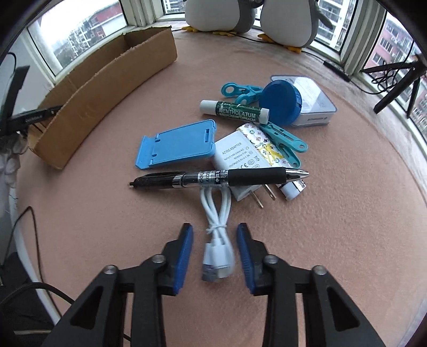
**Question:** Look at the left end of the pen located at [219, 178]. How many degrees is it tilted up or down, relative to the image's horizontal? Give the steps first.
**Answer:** Ends: left [129, 182]; right [308, 175]
Result: Down by 2 degrees

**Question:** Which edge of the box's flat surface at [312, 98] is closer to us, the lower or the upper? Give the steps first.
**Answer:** Normal (right, down, forward): (-0.05, -0.39, -0.92)
Result: Lower

